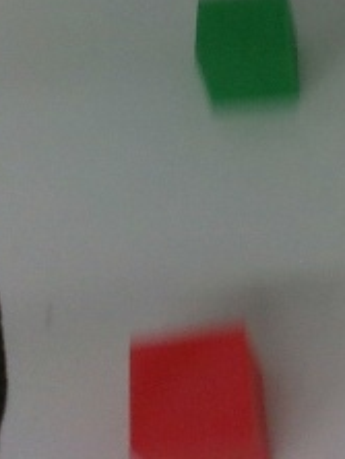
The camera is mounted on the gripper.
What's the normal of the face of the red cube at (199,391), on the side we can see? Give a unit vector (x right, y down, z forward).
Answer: x=-0.18, y=-0.50, z=-0.85
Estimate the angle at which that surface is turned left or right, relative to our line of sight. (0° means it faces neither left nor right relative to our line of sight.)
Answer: left by 10°
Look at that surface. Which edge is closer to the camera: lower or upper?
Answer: lower
